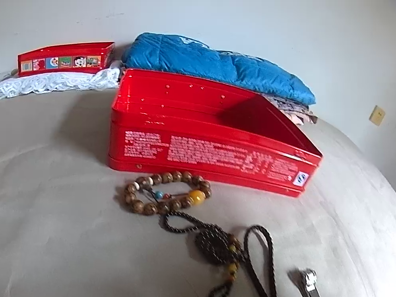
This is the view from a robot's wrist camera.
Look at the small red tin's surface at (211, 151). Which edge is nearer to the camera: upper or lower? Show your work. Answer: Normal (right, down, forward): (0.16, 0.47, -0.87)
Result: Upper.
